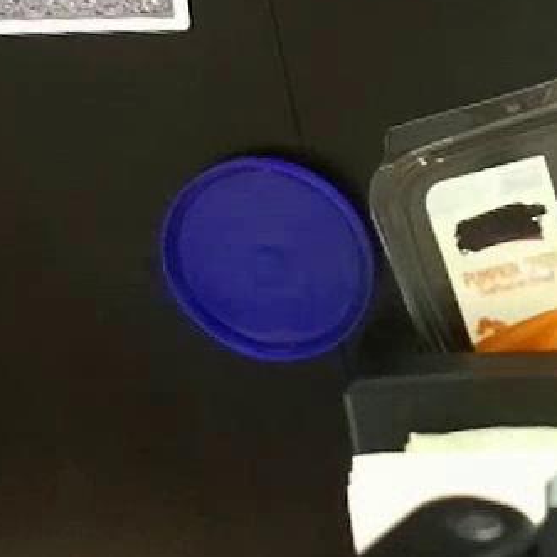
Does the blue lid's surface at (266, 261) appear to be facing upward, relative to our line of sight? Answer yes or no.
No.
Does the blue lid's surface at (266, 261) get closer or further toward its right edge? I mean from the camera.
Closer.
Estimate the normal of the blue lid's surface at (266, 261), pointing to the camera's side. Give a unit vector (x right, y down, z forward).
x=-0.28, y=0.39, z=-0.88
